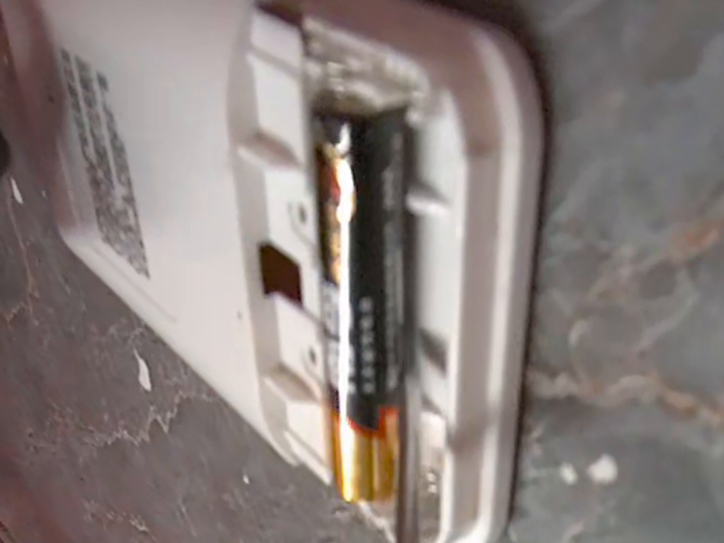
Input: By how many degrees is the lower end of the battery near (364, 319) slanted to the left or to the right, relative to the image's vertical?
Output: 1° to the right
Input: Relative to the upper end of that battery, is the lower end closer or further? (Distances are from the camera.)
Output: Further
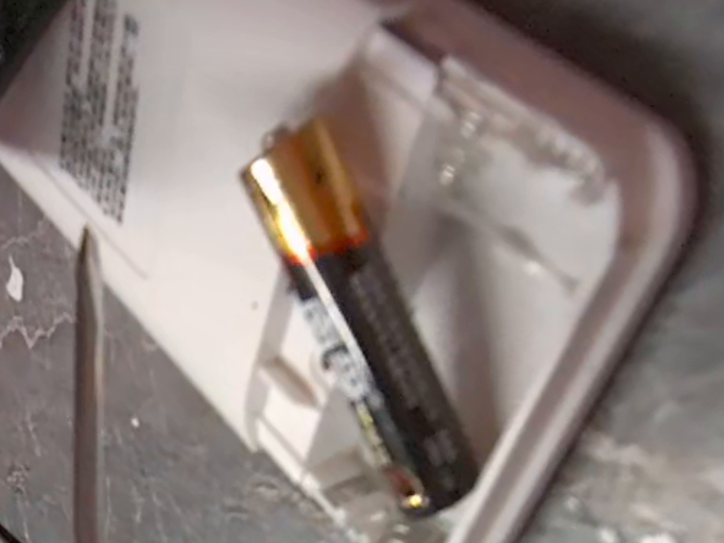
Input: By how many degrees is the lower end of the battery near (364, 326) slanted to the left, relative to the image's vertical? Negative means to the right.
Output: -24
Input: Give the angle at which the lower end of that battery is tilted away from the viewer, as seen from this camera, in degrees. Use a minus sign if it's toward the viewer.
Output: 4
